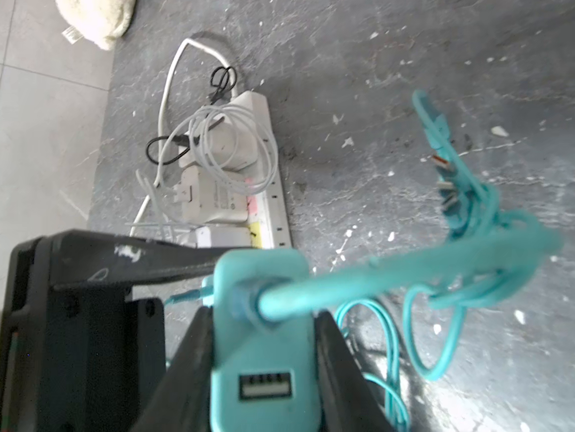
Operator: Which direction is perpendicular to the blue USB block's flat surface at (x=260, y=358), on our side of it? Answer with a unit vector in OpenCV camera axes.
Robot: (0.06, -0.04, -1.00)
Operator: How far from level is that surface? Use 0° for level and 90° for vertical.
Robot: 44 degrees.
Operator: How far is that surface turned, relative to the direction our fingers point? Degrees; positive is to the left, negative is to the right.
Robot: 0
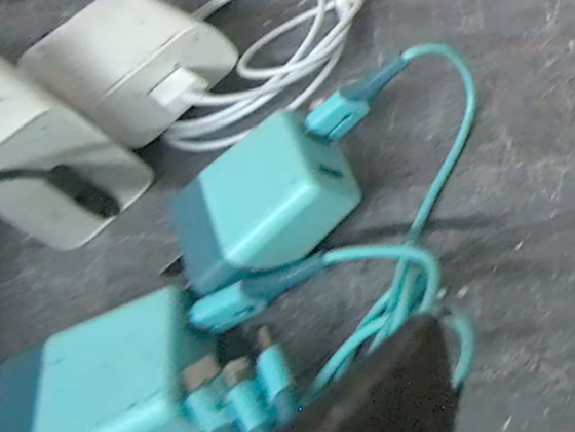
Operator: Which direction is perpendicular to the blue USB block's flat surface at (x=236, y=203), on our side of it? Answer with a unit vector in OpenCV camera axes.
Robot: (-0.67, -0.26, -0.70)
